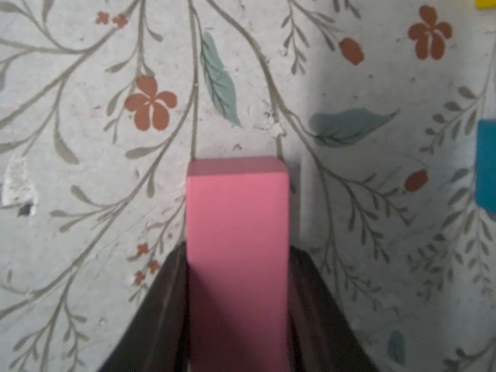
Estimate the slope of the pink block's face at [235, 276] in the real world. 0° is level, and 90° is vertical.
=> 3°
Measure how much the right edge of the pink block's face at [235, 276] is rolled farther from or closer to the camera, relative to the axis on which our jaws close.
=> farther from the camera by 5°
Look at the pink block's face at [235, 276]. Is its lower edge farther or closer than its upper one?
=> farther
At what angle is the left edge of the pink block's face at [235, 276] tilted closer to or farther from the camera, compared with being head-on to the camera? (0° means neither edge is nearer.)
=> closer to the camera by 4°
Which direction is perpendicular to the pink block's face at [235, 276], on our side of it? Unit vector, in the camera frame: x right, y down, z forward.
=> (0.10, 0.32, -0.94)
